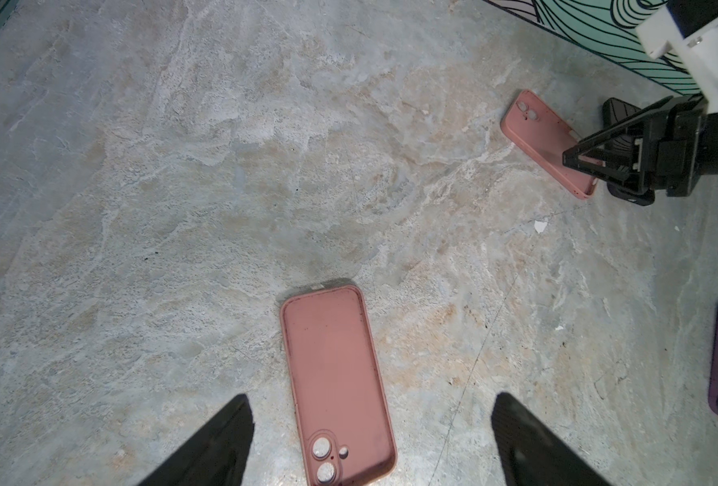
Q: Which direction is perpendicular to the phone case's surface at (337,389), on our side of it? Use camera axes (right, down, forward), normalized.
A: (0.20, -0.25, -0.95)
